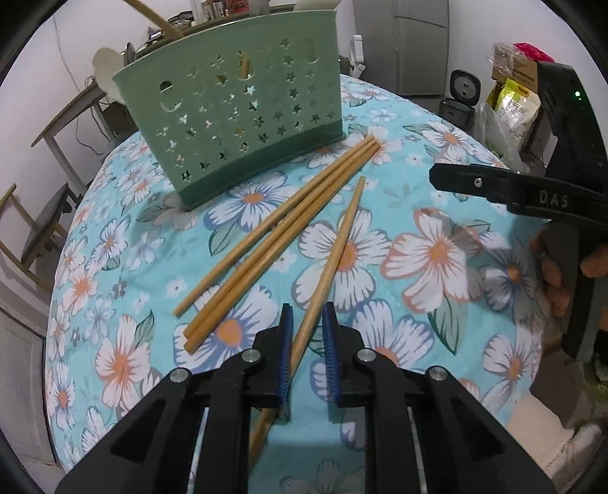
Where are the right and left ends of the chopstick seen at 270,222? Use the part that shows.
373,137 and 174,315
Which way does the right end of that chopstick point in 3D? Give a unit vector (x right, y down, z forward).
x=0.65, y=-0.66, z=0.38
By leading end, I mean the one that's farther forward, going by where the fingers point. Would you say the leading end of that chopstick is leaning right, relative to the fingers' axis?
yes
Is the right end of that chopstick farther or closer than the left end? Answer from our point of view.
farther
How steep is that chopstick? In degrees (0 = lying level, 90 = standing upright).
1°
